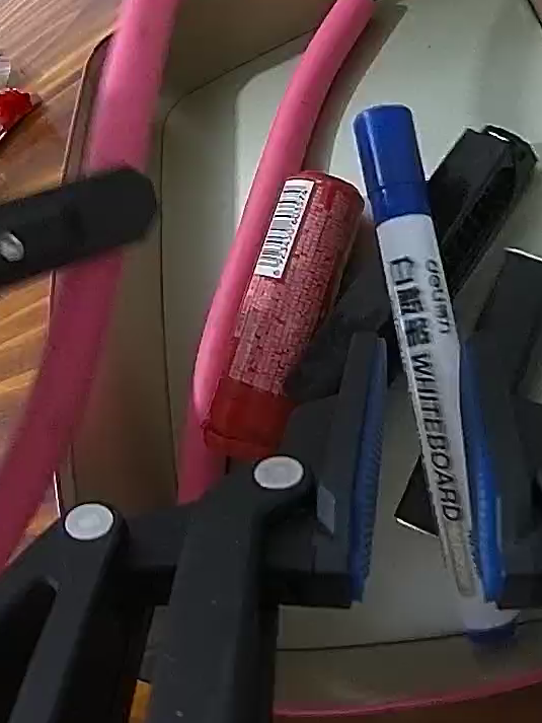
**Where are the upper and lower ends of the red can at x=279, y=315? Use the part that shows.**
x=332, y=176 and x=230, y=456

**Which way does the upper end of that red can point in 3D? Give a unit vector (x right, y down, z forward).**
(0.34, -0.94, -0.02)

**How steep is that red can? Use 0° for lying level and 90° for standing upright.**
1°

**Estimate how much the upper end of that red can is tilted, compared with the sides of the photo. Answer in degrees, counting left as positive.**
-20

